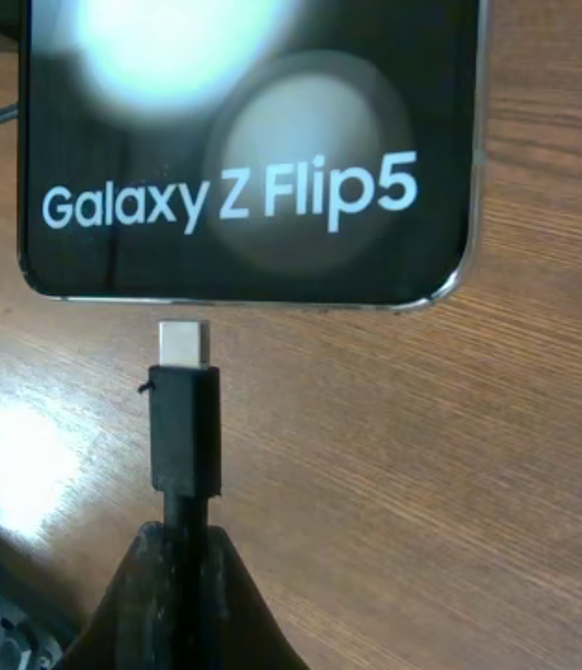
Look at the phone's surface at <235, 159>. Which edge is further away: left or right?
The left edge
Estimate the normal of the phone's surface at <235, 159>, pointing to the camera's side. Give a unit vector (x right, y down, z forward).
(-0.36, 0.04, -0.93)
